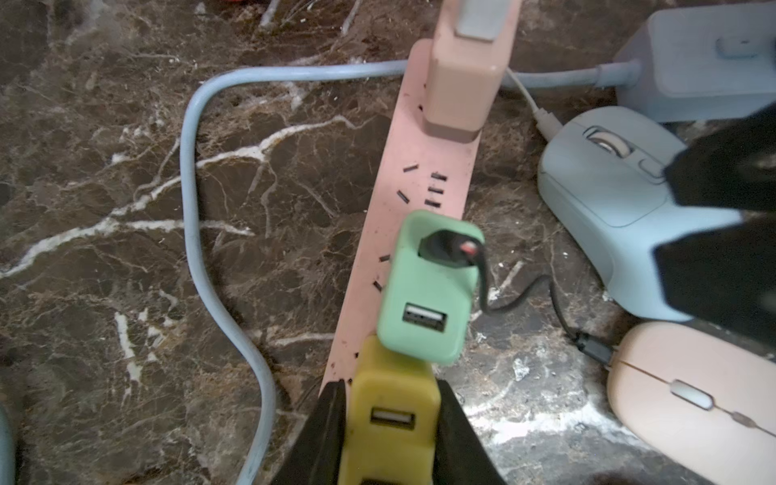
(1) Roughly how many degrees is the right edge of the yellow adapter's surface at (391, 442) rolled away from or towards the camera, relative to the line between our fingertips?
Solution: Towards by 1°.
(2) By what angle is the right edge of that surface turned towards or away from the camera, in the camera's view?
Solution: 0°.
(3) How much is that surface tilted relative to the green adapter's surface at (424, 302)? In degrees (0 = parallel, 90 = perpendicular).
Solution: 2°.
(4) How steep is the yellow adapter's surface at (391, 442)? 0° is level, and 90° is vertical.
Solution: 5°.
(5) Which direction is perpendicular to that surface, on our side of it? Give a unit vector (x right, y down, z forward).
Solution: x=-0.01, y=-0.03, z=-1.00
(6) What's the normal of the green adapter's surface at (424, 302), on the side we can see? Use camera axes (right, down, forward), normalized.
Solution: x=-0.04, y=-0.04, z=-1.00
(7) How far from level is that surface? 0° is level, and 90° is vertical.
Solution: 4°.
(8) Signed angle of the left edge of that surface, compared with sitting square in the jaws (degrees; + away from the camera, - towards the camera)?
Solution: 3
